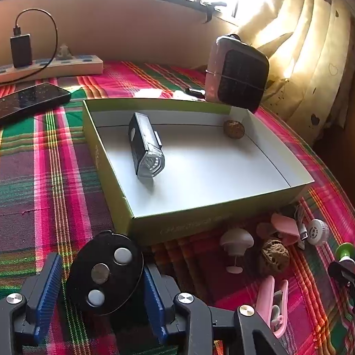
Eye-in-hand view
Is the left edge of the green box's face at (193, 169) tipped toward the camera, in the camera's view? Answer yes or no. Yes
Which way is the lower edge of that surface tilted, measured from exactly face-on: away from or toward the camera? Toward the camera
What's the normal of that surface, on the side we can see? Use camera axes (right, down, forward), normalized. (0.32, -0.70, -0.64)
